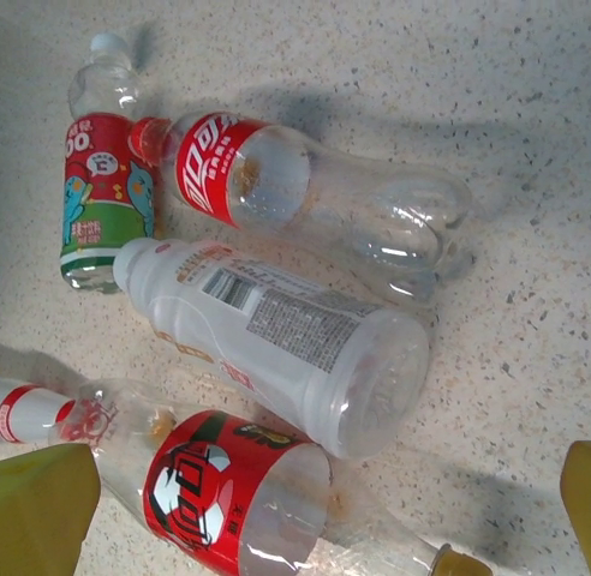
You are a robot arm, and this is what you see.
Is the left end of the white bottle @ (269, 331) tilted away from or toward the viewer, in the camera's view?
away from the viewer
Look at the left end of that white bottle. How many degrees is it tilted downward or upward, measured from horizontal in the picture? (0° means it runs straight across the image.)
28° upward
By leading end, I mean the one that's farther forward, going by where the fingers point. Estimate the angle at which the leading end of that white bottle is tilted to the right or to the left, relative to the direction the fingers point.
50° to the left
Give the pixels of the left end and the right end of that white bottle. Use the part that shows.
(121, 250) and (413, 408)
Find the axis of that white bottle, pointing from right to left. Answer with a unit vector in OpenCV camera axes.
(-0.73, -0.33, 0.59)
